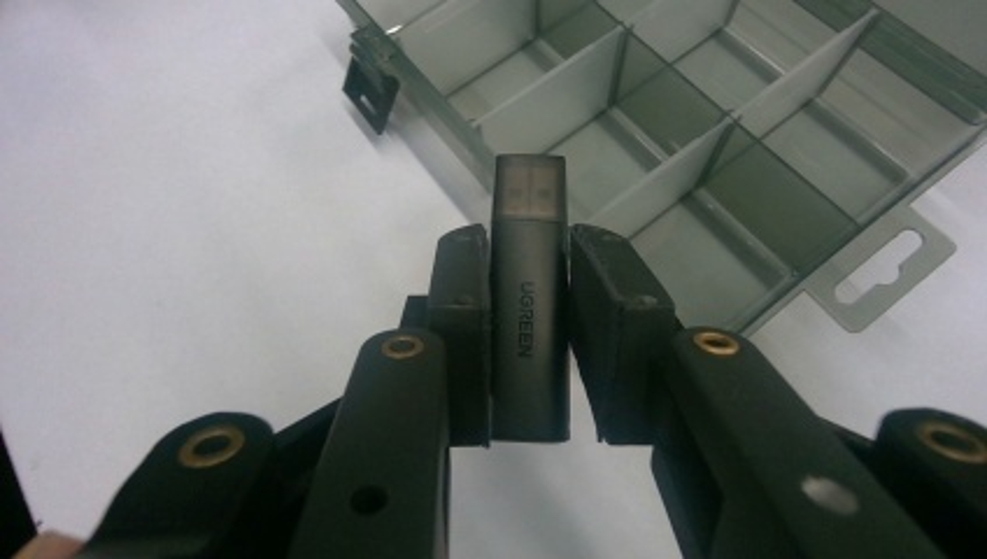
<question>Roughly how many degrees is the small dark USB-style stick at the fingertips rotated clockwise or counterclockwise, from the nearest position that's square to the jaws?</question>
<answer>0 degrees</answer>
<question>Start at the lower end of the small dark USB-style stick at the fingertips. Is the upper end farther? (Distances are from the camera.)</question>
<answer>Yes</answer>
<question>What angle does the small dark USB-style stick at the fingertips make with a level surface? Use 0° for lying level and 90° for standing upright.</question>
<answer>4 degrees</answer>
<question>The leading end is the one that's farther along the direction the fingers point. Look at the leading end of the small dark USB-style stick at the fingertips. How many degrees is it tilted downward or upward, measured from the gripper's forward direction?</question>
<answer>Upward by 56 degrees</answer>
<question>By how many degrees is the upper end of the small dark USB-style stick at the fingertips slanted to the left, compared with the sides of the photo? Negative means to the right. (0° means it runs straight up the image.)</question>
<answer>1</answer>
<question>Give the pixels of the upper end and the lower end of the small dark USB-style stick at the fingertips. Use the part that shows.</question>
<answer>(527,156) and (532,441)</answer>
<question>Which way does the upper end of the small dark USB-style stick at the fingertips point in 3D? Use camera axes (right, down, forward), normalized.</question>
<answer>[0.00, -0.96, 0.27]</answer>
